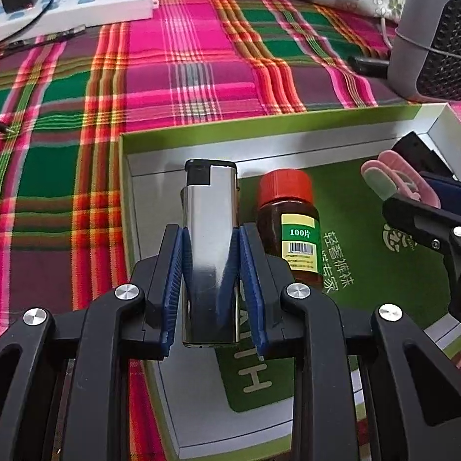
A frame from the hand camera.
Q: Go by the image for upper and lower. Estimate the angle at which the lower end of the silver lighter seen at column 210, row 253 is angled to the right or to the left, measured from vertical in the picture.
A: 0 deg
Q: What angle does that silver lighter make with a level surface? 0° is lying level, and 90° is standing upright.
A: 15 deg
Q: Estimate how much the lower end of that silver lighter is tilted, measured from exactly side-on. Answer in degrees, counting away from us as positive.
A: -7
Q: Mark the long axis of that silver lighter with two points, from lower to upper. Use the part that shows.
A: column 211, row 346 and column 210, row 159
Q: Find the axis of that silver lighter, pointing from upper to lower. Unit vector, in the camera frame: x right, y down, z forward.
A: (0.02, 0.98, -0.18)
